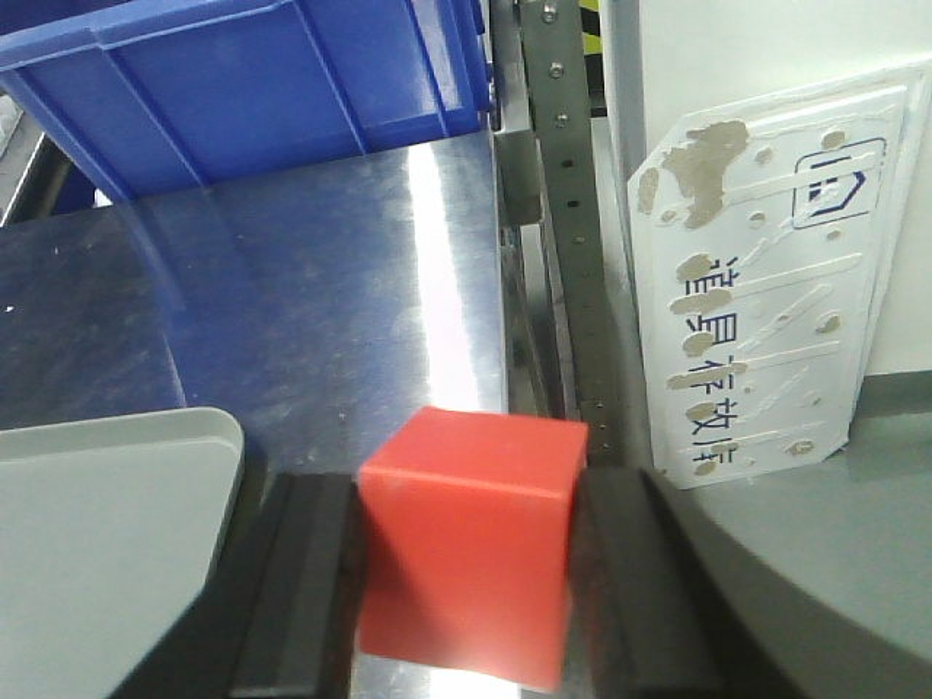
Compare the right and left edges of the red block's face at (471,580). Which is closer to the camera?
Right

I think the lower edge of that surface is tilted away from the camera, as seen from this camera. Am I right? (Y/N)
Y

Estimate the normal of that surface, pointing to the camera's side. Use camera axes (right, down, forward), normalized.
[-0.20, 0.37, -0.91]

